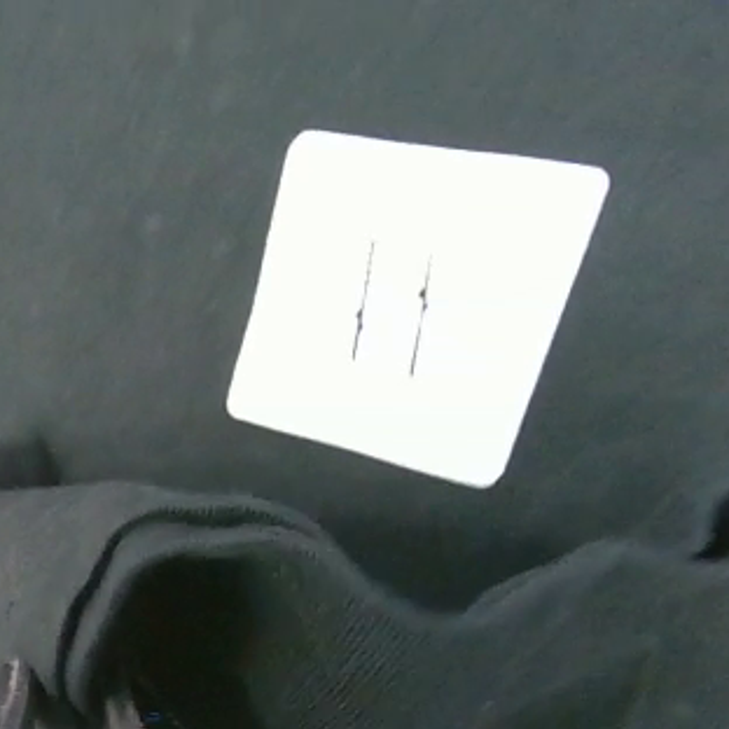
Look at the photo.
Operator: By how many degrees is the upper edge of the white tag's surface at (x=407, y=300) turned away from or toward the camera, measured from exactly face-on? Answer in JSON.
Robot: {"direction": "away", "degrees": 4}
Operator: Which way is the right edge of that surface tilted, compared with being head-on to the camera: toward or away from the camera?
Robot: Toward
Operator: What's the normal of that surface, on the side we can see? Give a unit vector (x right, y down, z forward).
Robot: x=-0.24, y=0.00, z=-0.97
